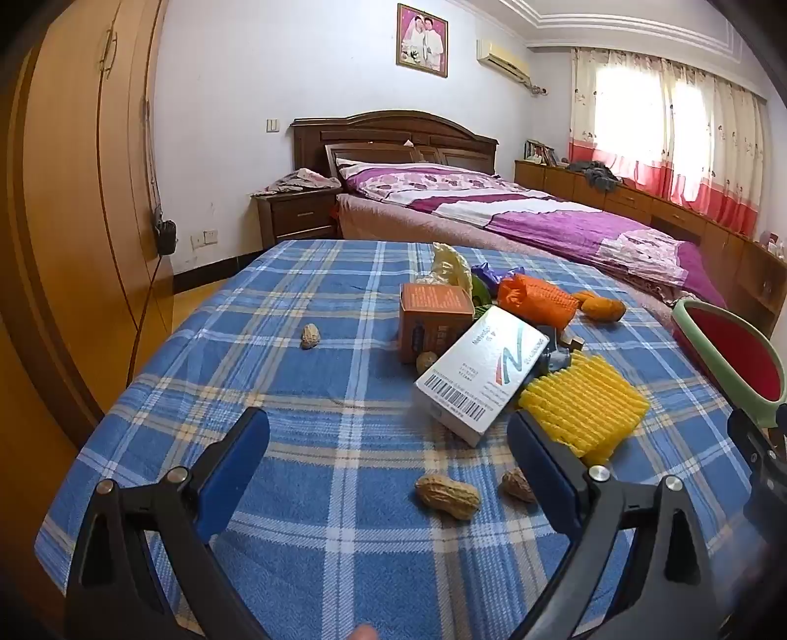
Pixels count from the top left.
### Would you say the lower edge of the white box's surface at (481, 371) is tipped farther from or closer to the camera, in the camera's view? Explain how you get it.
Normal (right, down, forward): (-0.03, -0.69, -0.73)
Result: closer to the camera

